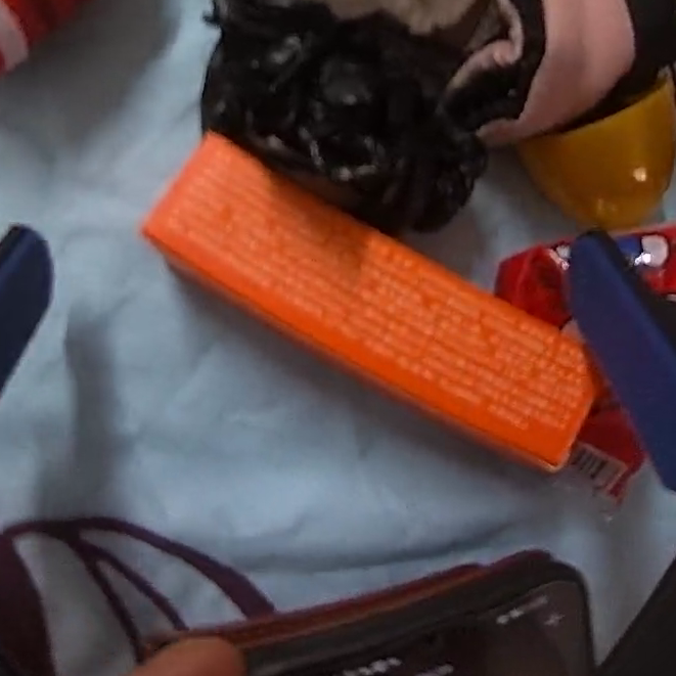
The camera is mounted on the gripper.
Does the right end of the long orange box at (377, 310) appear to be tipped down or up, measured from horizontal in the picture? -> Down.
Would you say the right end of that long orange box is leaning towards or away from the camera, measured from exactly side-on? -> Away.
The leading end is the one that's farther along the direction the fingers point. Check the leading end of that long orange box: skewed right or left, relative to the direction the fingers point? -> Left.
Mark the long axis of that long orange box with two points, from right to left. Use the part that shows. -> (591, 420) and (169, 183)
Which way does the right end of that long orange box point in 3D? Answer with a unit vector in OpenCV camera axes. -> [0.85, 0.51, 0.12]
